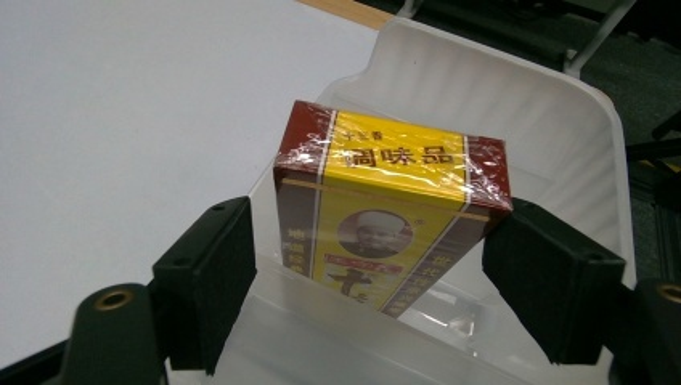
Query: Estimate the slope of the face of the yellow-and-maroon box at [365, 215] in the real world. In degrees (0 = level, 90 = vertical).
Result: 86°
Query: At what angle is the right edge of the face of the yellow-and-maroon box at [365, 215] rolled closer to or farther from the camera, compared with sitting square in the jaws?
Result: 7° closer
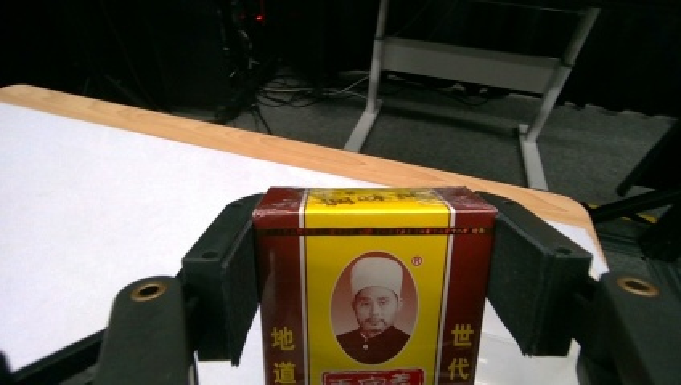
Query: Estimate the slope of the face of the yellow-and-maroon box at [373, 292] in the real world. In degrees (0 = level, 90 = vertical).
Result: 61°
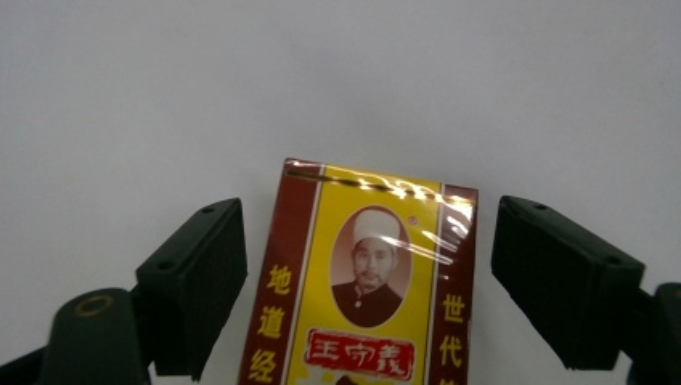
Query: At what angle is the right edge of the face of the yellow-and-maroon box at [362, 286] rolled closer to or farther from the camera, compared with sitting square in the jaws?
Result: 2° farther
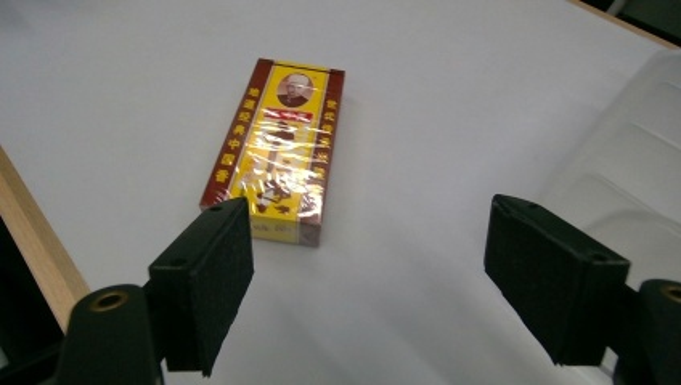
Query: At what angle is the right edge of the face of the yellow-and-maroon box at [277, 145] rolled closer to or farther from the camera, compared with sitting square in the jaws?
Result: 5° farther
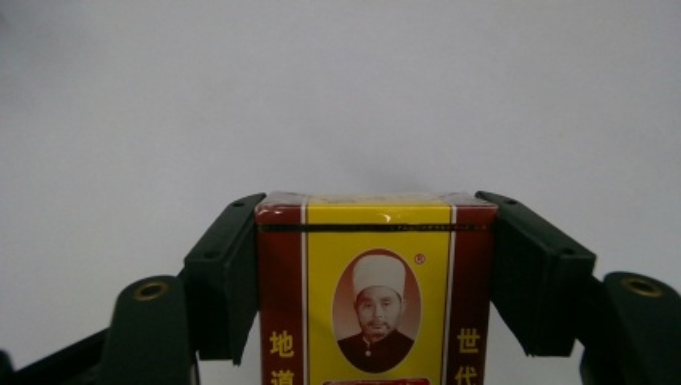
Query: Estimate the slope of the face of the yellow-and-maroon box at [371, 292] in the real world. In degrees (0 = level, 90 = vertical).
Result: 29°
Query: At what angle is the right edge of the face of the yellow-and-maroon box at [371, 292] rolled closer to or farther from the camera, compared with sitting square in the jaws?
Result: 3° farther
